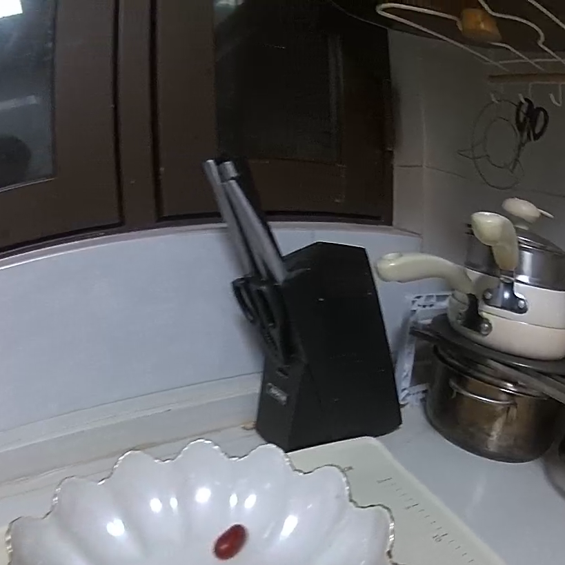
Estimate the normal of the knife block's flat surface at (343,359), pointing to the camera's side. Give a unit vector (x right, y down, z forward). [0.46, 0.14, -0.88]
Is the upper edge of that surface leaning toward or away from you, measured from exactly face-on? toward
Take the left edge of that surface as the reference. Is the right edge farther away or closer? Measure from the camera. farther away
